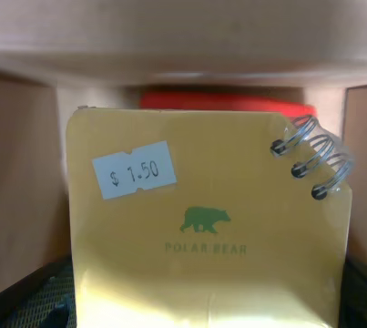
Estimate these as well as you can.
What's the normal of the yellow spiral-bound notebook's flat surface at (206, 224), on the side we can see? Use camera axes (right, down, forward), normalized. (-0.05, 0.12, -0.99)
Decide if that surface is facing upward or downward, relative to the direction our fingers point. Up.
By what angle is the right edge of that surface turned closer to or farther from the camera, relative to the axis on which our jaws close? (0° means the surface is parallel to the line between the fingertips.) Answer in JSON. {"direction": "farther", "degrees": 1}
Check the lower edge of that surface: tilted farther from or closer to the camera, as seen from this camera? Farther.
